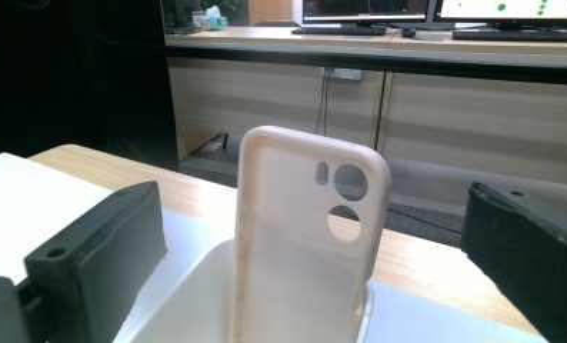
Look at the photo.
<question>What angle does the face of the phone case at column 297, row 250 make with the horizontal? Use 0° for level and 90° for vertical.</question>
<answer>72°</answer>
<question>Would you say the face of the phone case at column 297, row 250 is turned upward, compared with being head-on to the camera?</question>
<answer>nope</answer>
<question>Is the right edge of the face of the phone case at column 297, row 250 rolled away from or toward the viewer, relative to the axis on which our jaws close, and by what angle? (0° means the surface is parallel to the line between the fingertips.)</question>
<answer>toward the viewer by 31°</answer>
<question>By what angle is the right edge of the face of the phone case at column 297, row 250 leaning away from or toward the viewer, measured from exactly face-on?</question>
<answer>toward the viewer by 32°</answer>
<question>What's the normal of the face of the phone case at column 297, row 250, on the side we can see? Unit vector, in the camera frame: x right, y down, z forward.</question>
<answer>(-0.52, 0.20, -0.83)</answer>
